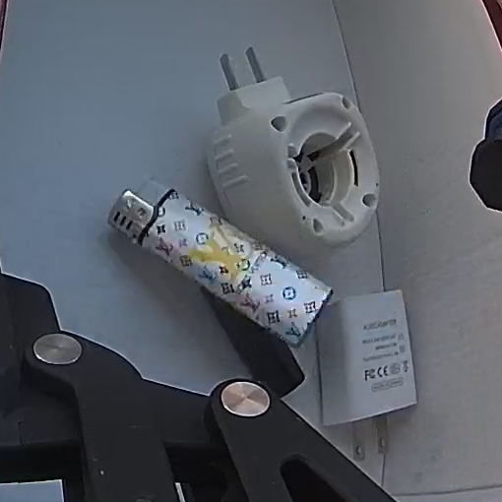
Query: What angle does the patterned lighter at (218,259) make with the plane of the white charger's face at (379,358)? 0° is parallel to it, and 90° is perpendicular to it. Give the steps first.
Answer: Ends: right (314,325); left (121,192)
Axis, left to right (right, down, forward): x=0.83, y=0.56, z=0.05
Other normal: x=0.41, y=-0.32, z=-0.85
Result: 7°.
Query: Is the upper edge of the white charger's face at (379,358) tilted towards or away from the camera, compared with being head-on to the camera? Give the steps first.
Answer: Normal (right, down, forward): x=0.41, y=-0.32, z=-0.85
Result: Away from the camera.
